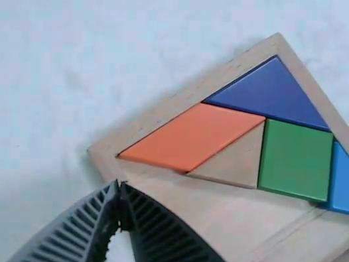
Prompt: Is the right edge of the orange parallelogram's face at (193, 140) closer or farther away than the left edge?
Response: Farther away.

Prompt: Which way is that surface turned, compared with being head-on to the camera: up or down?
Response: Up.

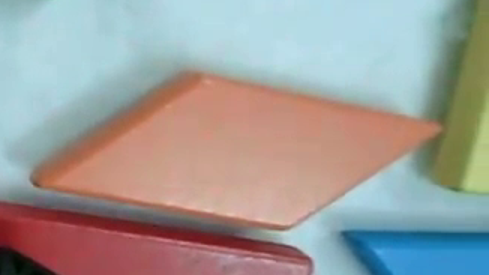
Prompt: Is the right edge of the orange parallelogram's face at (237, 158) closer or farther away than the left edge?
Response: Farther away.

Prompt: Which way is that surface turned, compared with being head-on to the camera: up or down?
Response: Down.

